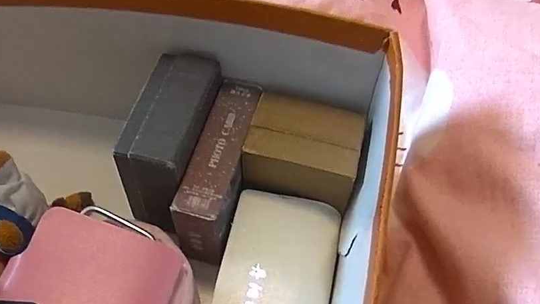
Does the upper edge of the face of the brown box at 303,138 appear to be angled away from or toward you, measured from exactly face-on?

away

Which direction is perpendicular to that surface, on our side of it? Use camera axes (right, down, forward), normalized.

(0.03, -0.57, -0.82)

